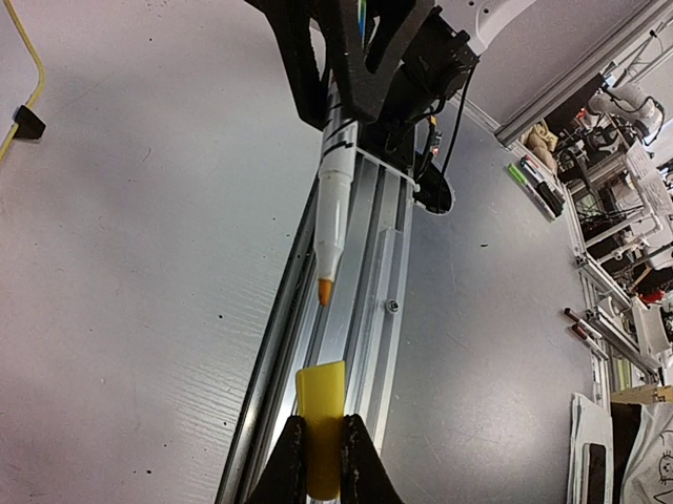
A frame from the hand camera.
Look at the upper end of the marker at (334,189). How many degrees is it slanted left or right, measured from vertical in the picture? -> right by 5 deg
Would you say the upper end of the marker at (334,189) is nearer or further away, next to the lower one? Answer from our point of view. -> further away
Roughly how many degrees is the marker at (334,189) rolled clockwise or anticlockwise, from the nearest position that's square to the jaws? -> clockwise by 7 deg
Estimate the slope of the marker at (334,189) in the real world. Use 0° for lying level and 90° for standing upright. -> 19 deg
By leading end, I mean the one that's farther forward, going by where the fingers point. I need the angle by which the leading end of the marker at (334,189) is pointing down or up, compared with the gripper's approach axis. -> up by 54 deg
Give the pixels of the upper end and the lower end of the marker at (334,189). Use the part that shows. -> (345,73) and (324,306)
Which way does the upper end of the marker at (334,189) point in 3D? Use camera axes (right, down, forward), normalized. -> (0.09, -0.98, 0.16)
